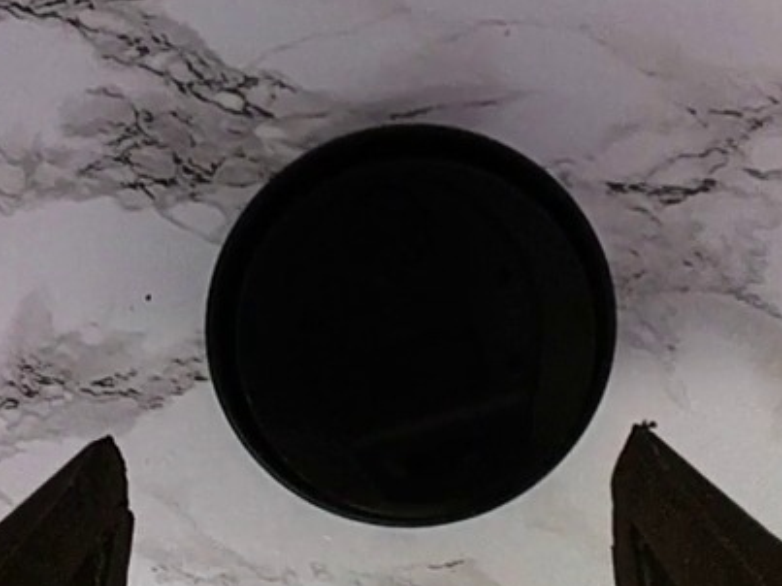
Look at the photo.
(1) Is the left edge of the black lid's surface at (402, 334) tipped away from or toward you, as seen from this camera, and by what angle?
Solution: 2 degrees toward me
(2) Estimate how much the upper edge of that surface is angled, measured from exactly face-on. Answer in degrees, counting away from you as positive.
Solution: -6
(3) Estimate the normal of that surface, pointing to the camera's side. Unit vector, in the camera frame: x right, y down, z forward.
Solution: (0.01, 0.04, -1.00)
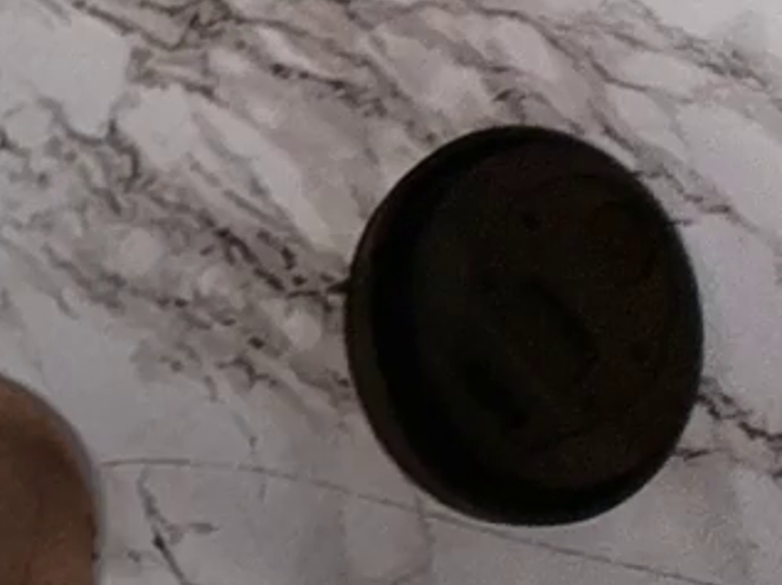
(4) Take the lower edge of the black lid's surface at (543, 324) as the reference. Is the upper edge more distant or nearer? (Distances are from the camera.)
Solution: more distant
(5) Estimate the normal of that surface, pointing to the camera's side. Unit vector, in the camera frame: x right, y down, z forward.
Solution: (0.28, -0.17, -0.95)
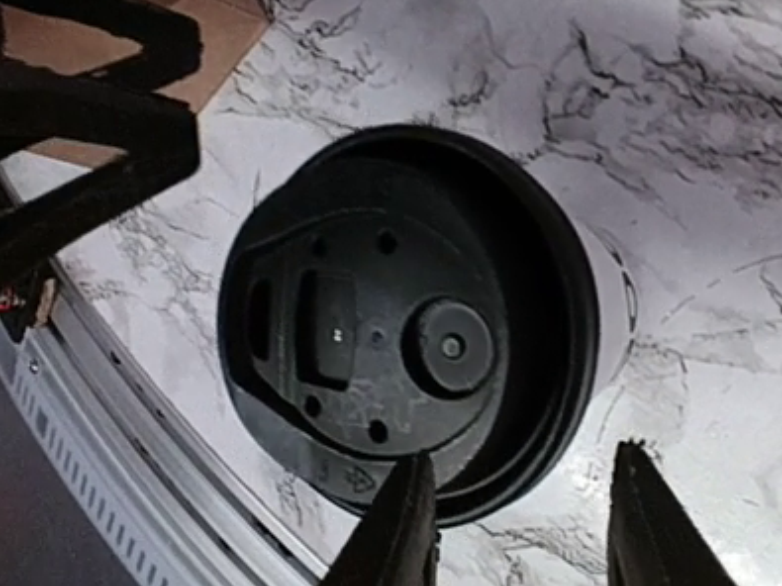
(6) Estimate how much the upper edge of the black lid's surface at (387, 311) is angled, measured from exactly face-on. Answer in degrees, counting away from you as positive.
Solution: -4
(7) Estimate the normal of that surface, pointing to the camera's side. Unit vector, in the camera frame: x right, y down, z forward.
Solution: (-0.55, 0.03, -0.84)
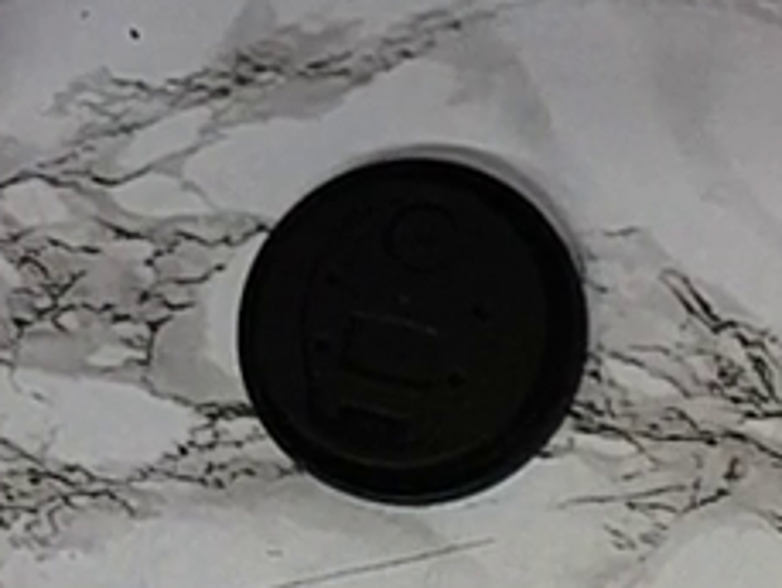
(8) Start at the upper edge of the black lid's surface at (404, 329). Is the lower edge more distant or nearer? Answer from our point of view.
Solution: nearer
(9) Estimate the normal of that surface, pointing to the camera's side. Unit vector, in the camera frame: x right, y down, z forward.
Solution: (-0.16, -0.20, -0.97)
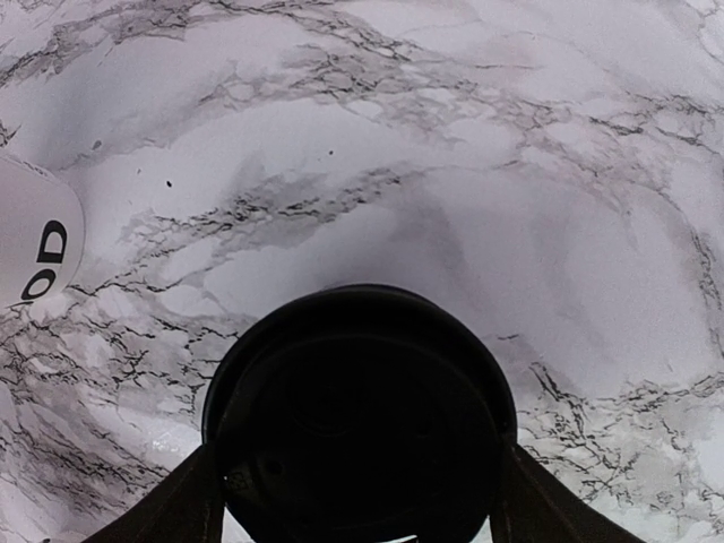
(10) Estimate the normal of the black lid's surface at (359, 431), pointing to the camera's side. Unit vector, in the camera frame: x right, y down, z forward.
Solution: (-0.05, -0.04, -1.00)
